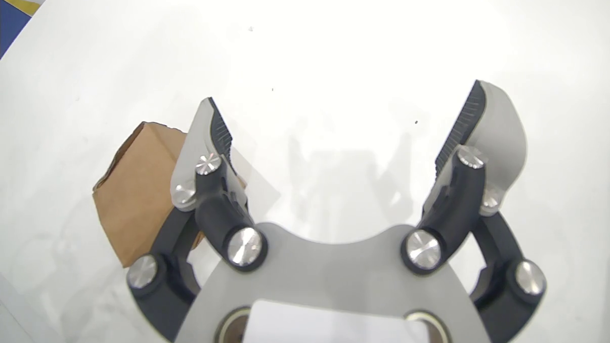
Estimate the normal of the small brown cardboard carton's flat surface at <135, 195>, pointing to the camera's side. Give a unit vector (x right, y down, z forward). x=-0.22, y=-0.01, z=-0.98
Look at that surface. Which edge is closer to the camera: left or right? Right.
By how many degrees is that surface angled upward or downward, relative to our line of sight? Up by 1°.
